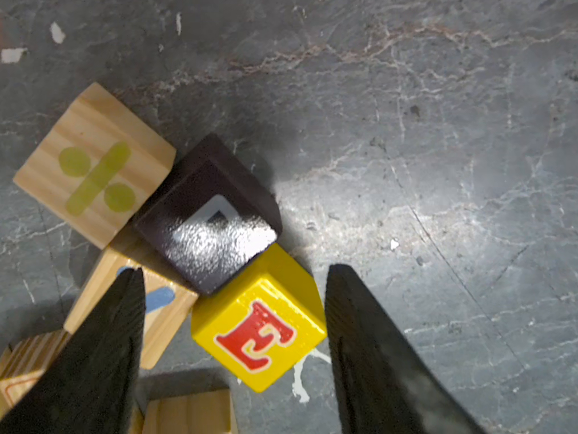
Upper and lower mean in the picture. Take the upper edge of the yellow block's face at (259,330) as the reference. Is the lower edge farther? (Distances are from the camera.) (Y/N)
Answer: Y
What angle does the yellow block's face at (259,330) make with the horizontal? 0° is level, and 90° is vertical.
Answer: 0 degrees
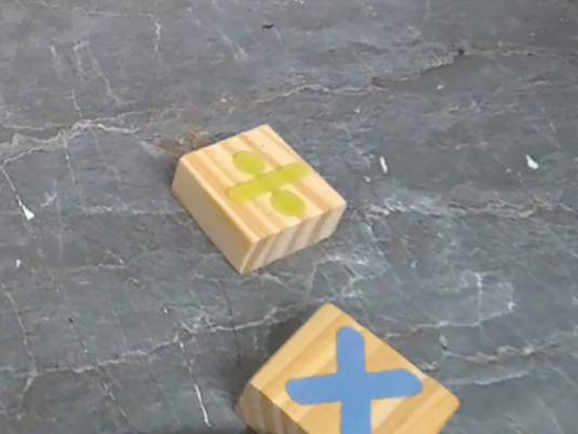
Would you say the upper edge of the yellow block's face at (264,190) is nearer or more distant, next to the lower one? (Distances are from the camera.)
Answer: more distant
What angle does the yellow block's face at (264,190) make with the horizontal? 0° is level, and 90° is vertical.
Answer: 1 degree
